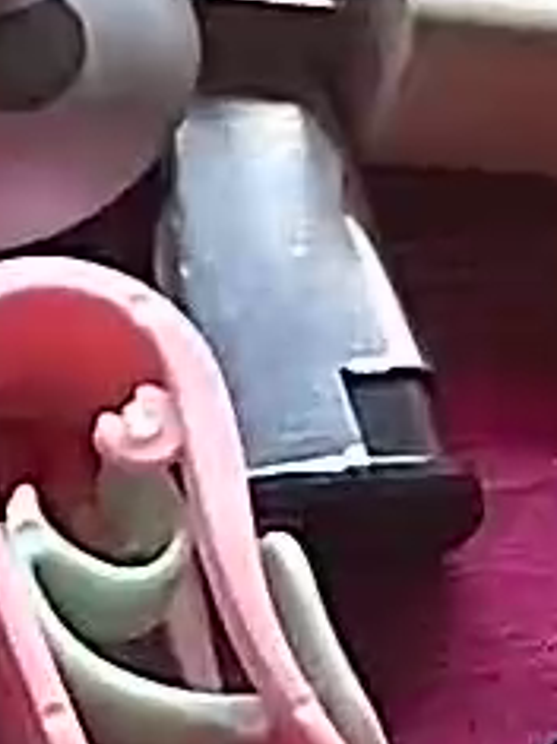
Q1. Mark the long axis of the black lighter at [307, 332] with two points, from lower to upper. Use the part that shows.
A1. [382, 570] and [229, 95]

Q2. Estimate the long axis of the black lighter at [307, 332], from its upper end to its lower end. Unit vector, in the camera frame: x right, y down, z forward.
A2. x=0.25, y=0.81, z=-0.53

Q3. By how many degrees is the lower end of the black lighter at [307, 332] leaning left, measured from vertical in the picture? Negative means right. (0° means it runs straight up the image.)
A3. -18

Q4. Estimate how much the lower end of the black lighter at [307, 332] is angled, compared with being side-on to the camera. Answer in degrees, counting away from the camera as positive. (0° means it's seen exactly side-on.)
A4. -33

